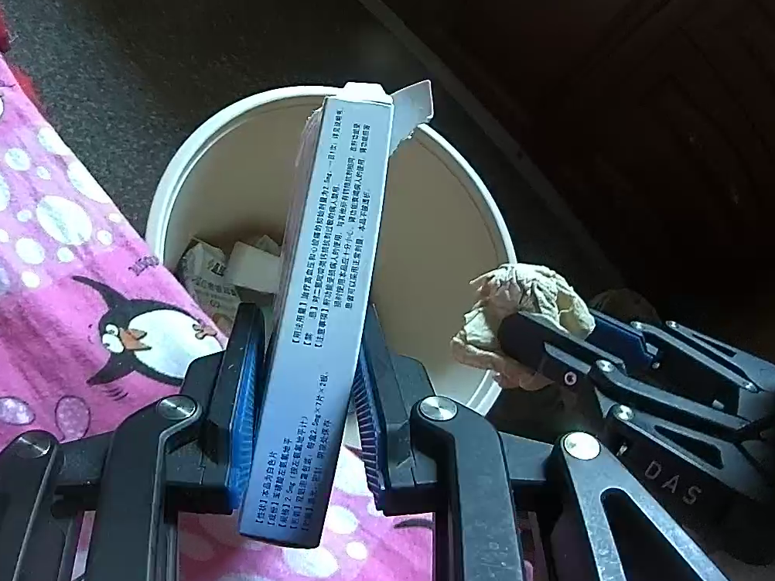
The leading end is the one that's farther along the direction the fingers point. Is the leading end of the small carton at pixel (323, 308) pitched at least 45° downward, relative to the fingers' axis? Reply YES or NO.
NO

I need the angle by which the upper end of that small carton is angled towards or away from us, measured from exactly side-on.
11° away from us

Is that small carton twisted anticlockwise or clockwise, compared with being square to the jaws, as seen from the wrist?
clockwise

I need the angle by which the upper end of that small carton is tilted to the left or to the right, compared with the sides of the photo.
10° to the right

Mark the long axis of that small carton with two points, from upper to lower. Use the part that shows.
(363, 69) and (277, 544)

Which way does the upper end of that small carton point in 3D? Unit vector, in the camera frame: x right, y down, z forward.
[0.14, -0.97, 0.21]

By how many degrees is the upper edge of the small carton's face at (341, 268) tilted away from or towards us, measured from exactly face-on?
14° away from us

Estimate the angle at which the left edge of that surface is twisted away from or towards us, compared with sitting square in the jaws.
1° away from us

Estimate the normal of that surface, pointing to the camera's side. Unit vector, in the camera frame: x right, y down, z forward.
[0.15, -0.20, -0.97]

